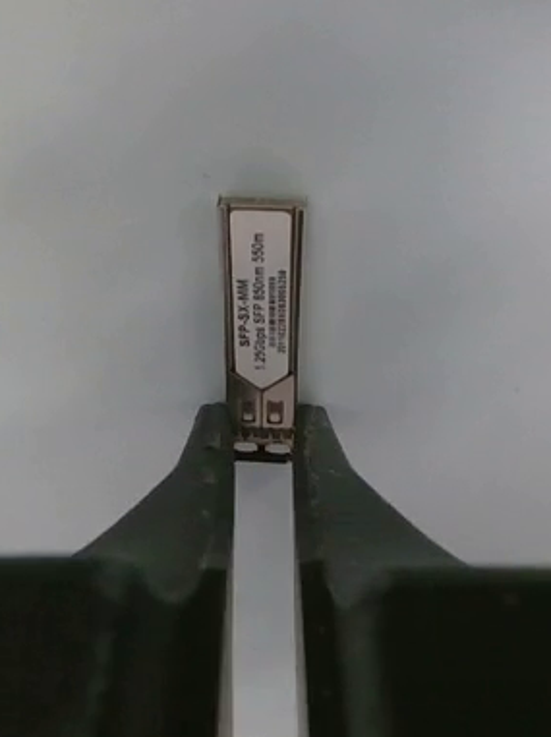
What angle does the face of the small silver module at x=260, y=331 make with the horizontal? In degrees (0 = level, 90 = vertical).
3°.
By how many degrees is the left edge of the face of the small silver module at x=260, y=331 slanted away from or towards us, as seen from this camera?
Away by 6°.
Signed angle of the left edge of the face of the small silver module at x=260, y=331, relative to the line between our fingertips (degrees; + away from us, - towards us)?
4
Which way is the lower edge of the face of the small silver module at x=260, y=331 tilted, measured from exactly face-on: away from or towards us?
Away.
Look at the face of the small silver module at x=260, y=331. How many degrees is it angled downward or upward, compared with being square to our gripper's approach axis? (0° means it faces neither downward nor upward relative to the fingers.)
Up by 15°.
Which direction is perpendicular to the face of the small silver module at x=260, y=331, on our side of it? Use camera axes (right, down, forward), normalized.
x=-0.07, y=0.61, z=-0.79
